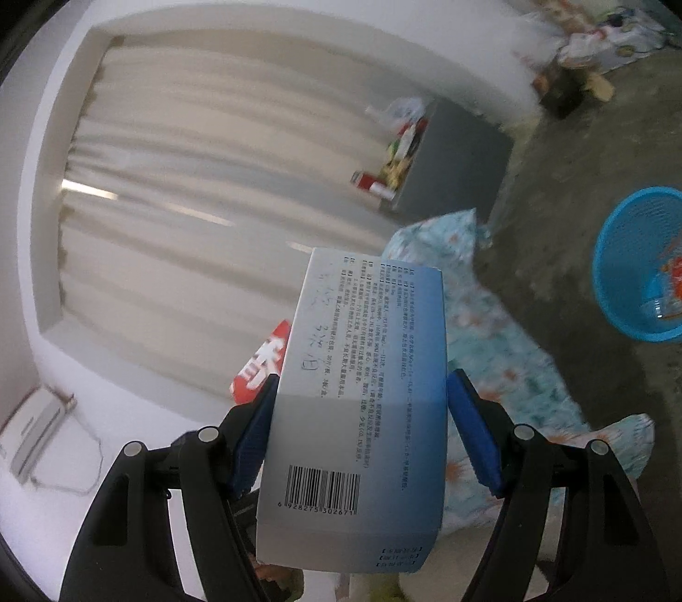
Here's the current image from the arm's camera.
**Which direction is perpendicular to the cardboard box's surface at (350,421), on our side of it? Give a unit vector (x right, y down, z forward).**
(0.08, -0.58, -0.81)

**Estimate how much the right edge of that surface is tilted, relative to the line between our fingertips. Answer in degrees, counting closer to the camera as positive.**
-9

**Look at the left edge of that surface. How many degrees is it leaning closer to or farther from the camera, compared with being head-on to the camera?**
6 degrees closer.

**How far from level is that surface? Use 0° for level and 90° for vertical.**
77 degrees.

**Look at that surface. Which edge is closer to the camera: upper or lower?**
Lower.

